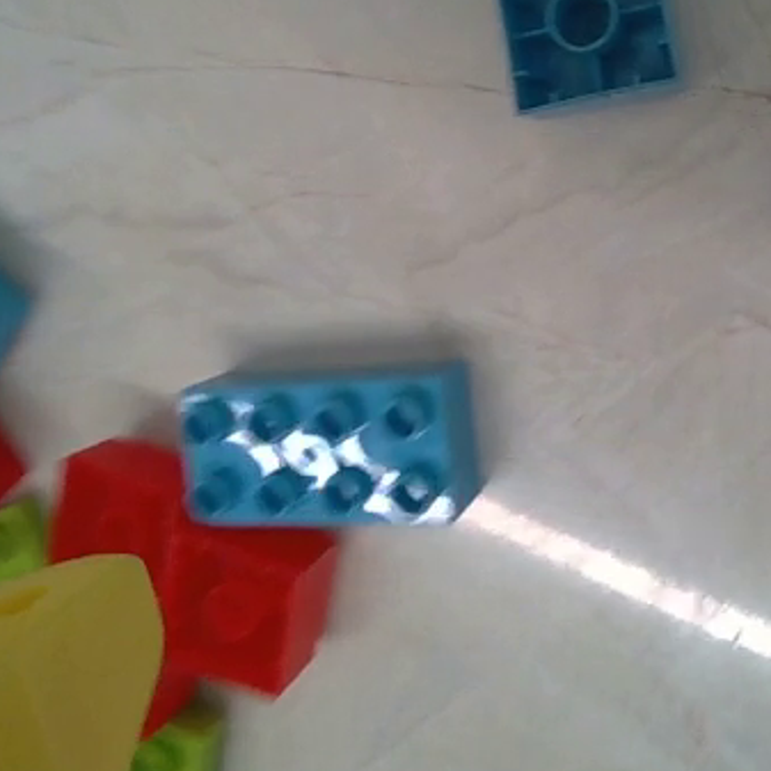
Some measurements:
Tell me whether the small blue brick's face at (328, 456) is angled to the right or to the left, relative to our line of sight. Left
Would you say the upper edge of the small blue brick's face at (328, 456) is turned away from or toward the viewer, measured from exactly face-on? Toward
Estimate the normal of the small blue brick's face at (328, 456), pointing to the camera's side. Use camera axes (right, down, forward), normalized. [-0.39, 0.21, -0.90]
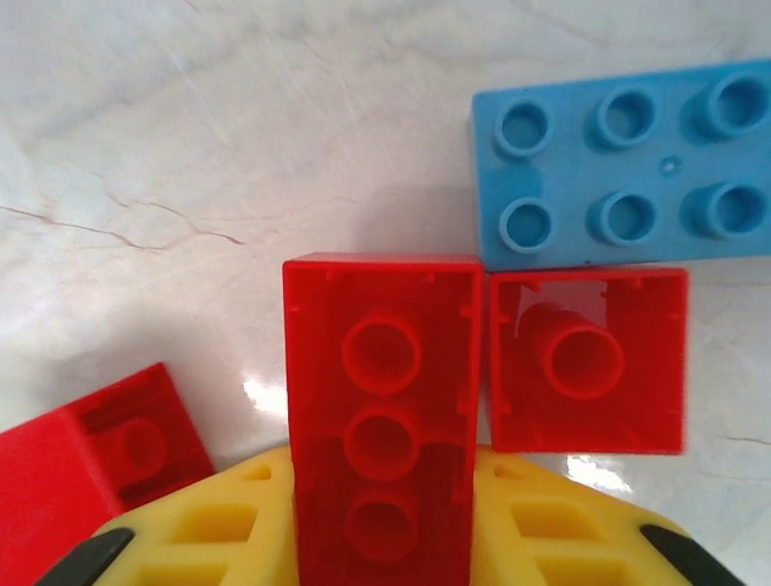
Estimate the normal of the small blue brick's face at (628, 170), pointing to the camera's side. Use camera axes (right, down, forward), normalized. [-0.12, 0.13, -0.98]
